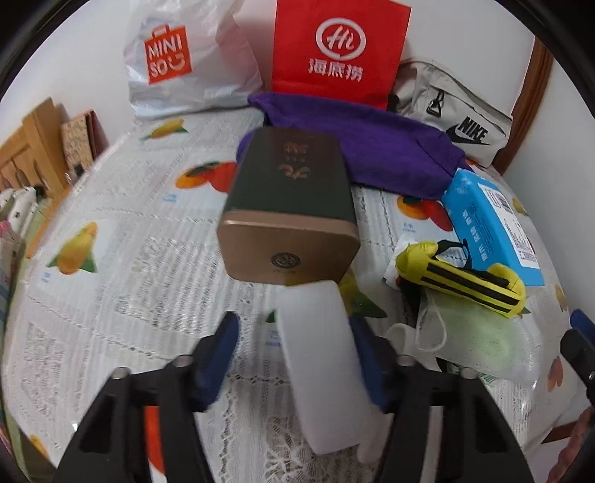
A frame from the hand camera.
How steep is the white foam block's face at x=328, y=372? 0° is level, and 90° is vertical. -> 9 degrees
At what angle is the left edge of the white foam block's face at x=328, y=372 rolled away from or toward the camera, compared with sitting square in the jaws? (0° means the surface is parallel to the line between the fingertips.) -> Away by 1 degree
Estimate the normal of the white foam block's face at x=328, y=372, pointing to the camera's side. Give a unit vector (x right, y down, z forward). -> x=0.01, y=-0.52, z=-0.85
